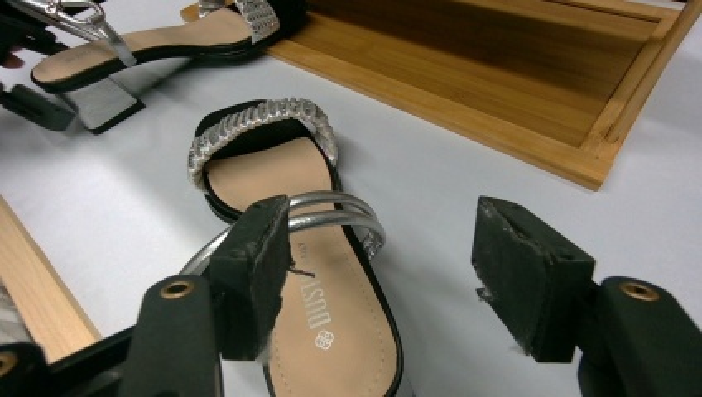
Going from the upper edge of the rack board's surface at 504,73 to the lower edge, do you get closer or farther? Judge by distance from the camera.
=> closer
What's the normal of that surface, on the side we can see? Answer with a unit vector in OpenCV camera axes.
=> [-0.10, -0.62, -0.78]
